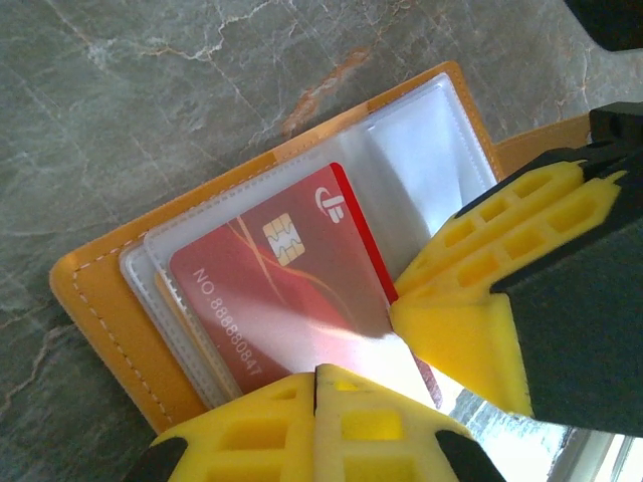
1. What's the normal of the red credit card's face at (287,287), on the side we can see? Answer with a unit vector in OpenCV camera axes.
x=0.61, y=-0.07, z=-0.79
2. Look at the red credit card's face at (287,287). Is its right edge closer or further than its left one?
Further
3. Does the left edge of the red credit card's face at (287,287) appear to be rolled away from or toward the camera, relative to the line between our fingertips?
Toward
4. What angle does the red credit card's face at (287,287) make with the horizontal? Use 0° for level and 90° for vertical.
4 degrees
